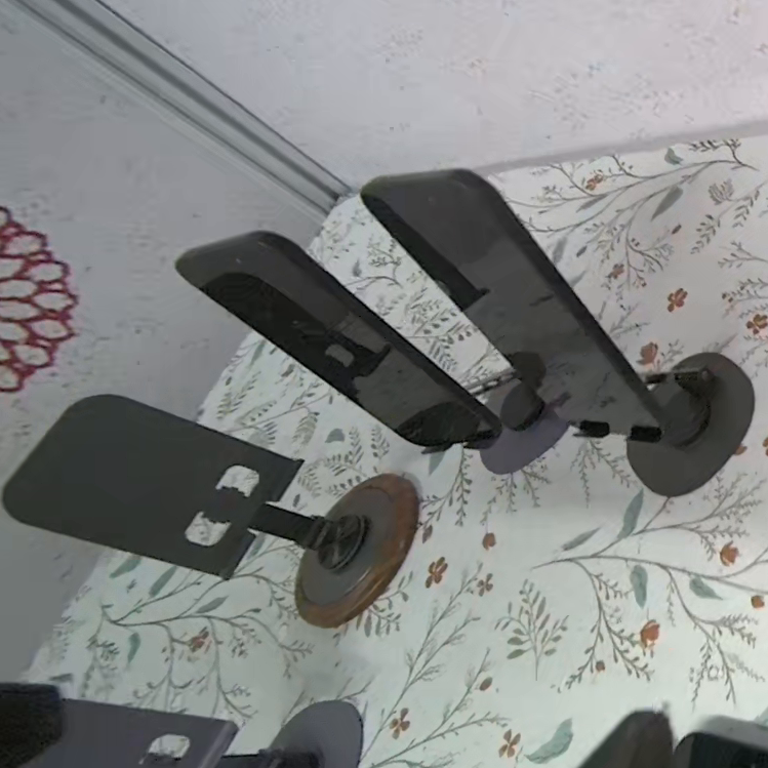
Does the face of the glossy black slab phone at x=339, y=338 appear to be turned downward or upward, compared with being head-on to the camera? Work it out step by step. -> Normal (right, down, forward): (-0.47, 0.77, -0.43)
Result: downward
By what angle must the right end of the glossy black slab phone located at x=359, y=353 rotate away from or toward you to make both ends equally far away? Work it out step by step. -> Ends: right x=484, y=450; left x=207, y=235
Axis, left to right (right, down, forward): (0.69, 0.62, 0.36)
Result: turn it 20° toward me
